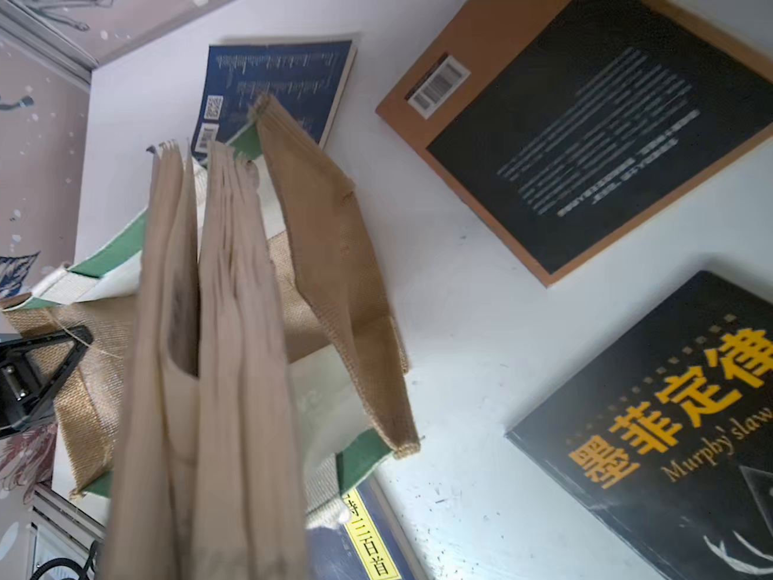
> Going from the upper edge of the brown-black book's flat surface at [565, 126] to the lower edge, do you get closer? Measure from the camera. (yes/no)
Yes
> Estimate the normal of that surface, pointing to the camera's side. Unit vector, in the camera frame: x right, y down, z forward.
x=-0.28, y=-0.10, z=-0.95
